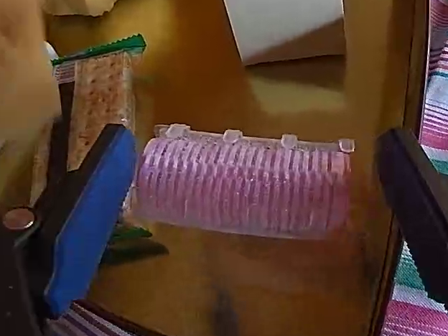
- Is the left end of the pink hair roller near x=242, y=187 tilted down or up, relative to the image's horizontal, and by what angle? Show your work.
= Ends: left x=132, y=172; right x=352, y=195
Result: up by 6°
